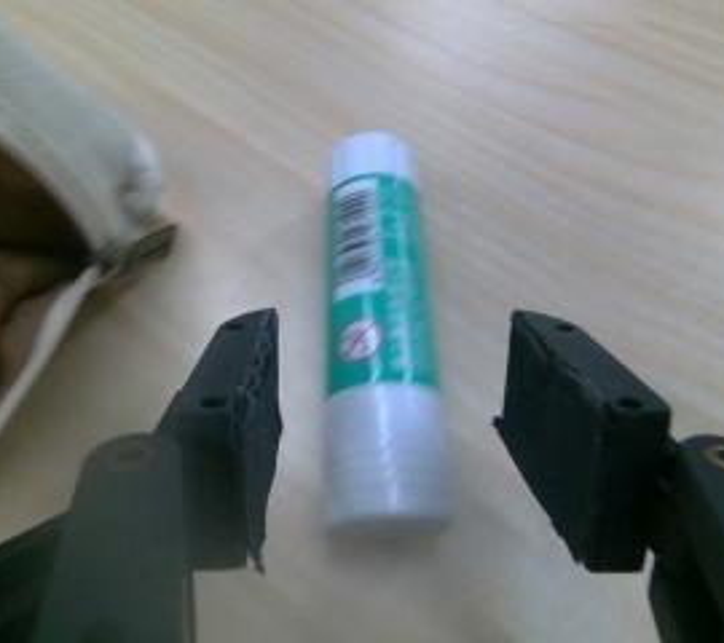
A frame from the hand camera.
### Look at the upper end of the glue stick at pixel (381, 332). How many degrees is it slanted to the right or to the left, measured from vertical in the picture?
left by 2°

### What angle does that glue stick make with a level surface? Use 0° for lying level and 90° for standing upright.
5°

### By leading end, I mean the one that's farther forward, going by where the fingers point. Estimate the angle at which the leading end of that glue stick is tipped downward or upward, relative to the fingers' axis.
up by 38°

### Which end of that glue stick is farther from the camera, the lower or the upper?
upper

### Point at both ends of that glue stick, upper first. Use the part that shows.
(373, 132) and (390, 534)

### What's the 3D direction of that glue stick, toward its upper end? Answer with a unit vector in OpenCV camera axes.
x=-0.02, y=-0.83, z=0.56

